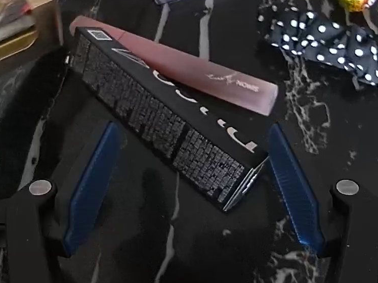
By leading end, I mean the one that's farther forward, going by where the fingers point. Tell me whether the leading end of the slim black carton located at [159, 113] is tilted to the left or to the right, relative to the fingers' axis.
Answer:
left
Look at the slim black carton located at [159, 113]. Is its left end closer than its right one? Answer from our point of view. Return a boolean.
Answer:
false
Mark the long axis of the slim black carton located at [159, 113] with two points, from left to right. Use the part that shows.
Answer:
[72, 34] and [250, 185]
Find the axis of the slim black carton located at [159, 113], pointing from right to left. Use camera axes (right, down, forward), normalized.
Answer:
[-0.74, -0.61, 0.28]
